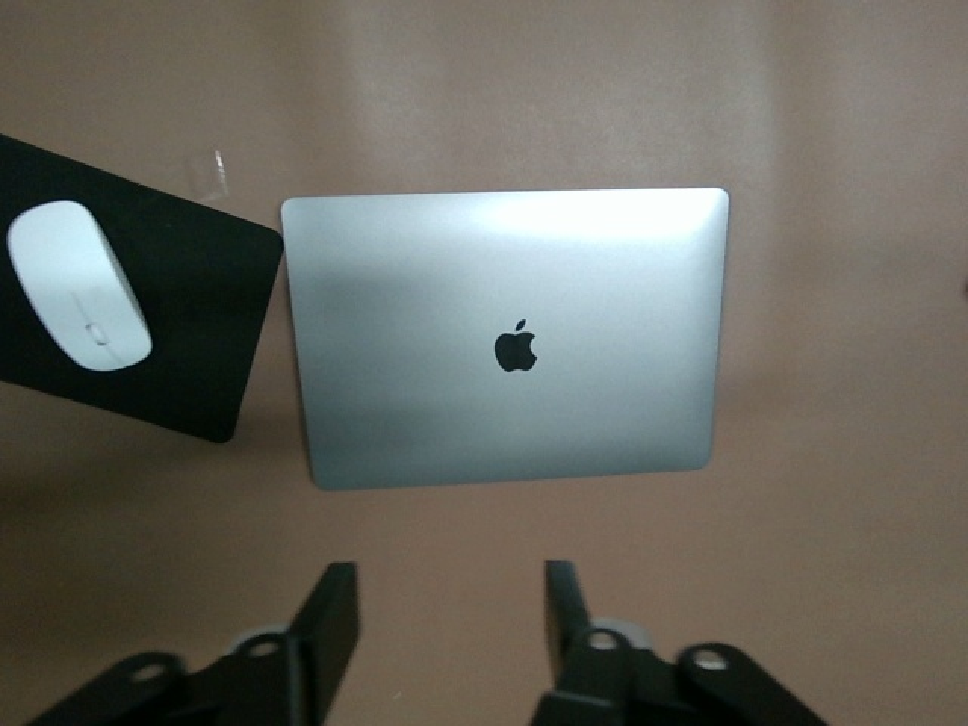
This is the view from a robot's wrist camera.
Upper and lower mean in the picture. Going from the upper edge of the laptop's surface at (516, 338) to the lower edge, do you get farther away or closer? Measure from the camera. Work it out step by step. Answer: Normal (right, down, forward): (0.06, 0.25, -0.97)
Result: Farther away.
